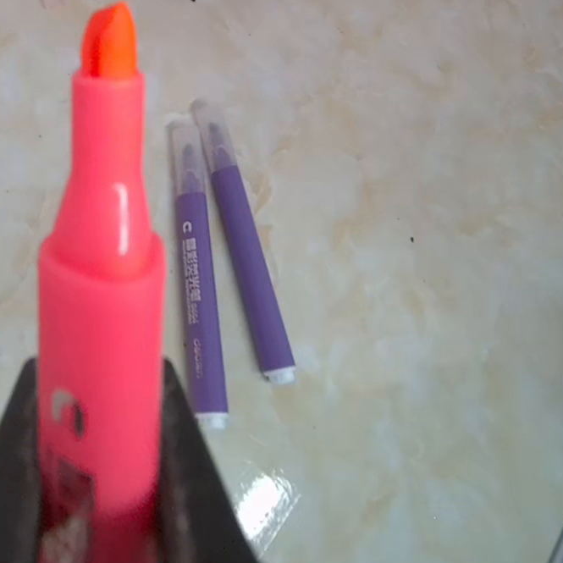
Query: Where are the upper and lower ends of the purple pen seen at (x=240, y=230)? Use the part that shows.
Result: (x=204, y=97) and (x=281, y=384)
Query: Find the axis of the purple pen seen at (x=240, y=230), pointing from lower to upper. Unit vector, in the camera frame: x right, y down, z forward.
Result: x=-0.25, y=-0.96, z=0.10
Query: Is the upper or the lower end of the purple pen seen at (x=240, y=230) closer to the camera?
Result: the lower end
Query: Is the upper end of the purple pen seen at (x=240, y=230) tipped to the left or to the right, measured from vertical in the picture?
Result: left
